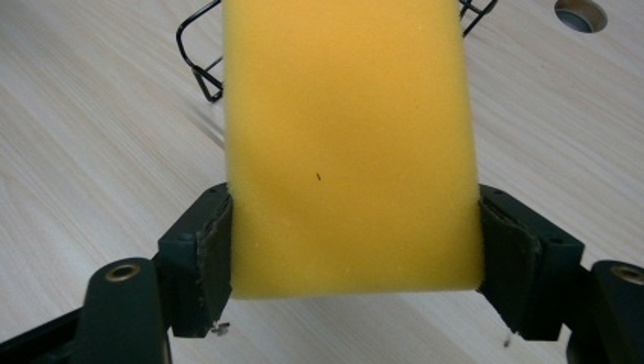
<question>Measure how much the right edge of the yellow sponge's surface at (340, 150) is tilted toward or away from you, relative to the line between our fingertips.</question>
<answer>1 degree toward</answer>
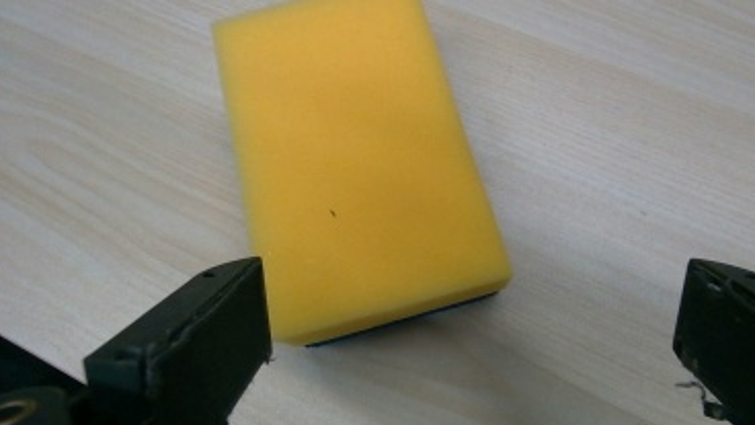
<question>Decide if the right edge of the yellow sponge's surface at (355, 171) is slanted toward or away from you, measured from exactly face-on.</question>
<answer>Toward</answer>
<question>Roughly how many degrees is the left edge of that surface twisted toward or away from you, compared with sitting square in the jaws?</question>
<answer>3 degrees away</answer>
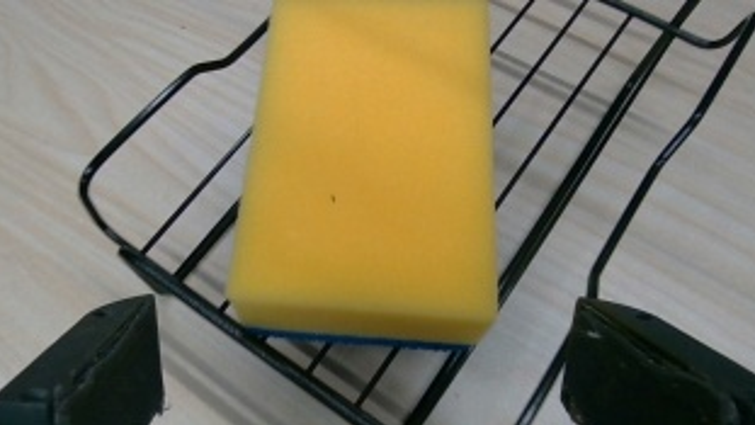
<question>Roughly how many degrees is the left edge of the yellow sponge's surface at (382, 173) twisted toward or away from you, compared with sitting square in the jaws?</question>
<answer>2 degrees away</answer>
